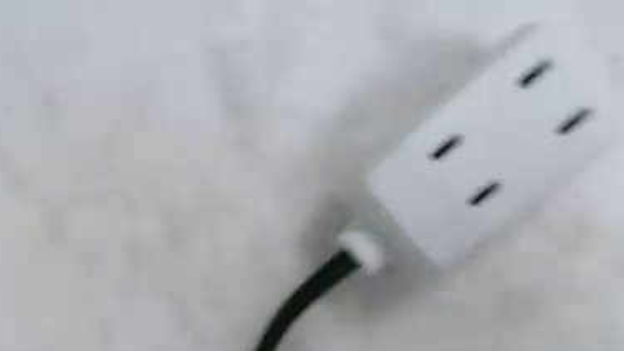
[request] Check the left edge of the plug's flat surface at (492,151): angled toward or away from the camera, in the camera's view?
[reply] Toward the camera.
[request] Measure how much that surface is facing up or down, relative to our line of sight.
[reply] Down by 1°.
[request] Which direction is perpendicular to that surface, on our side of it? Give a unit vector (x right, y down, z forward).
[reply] x=0.27, y=0.02, z=-0.96
